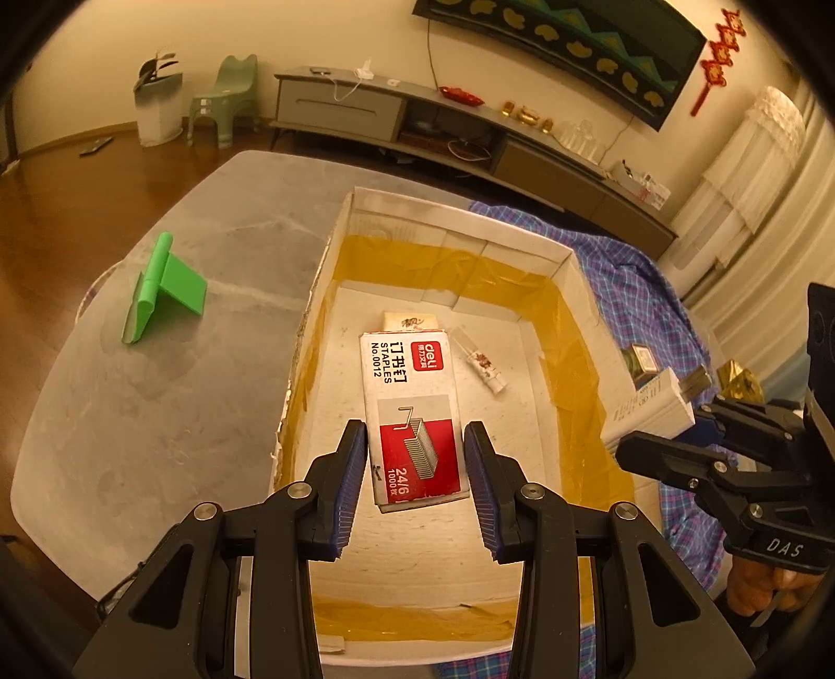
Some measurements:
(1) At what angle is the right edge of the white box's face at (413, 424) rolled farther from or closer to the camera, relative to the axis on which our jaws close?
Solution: 12° farther
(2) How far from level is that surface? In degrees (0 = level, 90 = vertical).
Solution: 14°
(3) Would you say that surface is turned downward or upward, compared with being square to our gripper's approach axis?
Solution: Up
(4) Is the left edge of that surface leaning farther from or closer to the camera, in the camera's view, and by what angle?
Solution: 13° closer
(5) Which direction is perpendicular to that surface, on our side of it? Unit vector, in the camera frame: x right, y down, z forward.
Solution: (0.23, -0.36, -0.90)
